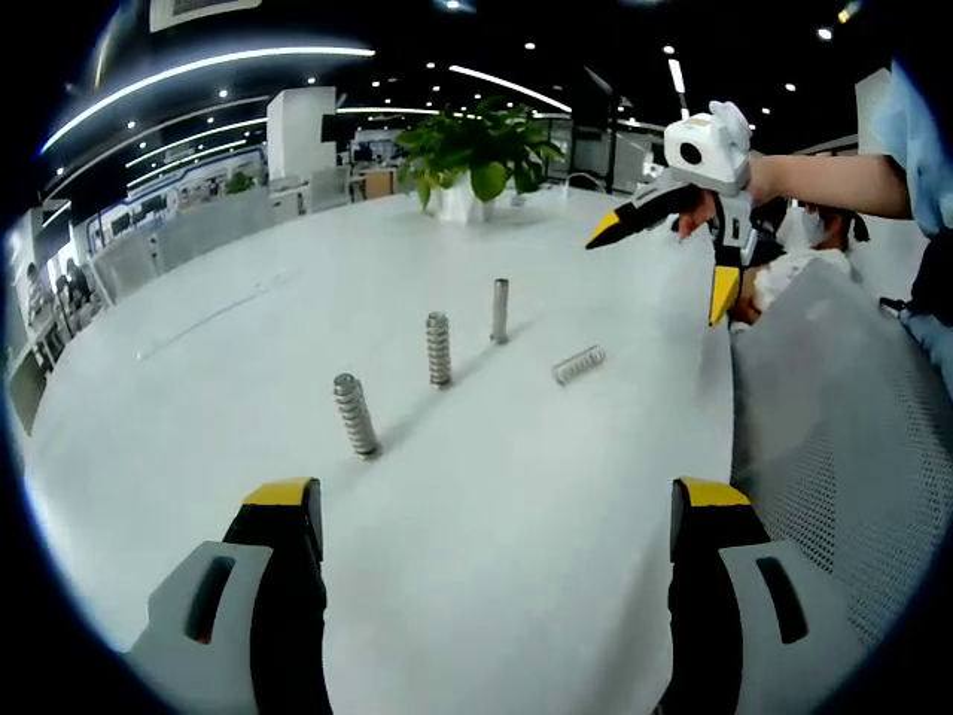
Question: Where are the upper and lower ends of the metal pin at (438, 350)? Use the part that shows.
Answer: (436, 313) and (441, 388)

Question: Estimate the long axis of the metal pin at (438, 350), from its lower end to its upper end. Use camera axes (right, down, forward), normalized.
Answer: (0.01, -0.80, -0.60)

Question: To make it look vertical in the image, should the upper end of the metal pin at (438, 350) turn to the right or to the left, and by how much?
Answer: turn it right by 4 degrees

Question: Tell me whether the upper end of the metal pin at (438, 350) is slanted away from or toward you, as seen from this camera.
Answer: toward

